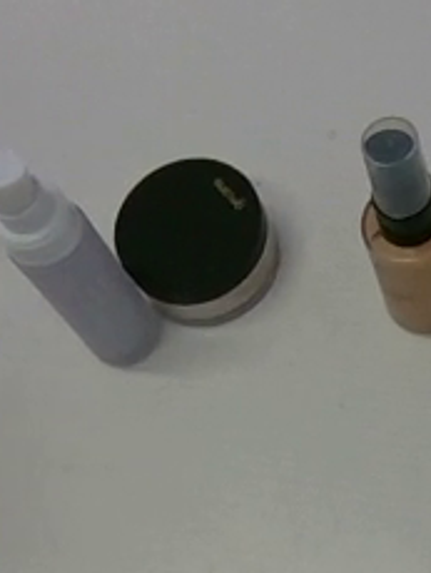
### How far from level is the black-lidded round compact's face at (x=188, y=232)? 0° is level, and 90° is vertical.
9 degrees.

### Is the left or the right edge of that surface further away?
The left edge.

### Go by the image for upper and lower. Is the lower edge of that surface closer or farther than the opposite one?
Closer.

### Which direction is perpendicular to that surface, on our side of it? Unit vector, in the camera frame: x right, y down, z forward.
x=-0.32, y=-0.36, z=-0.88

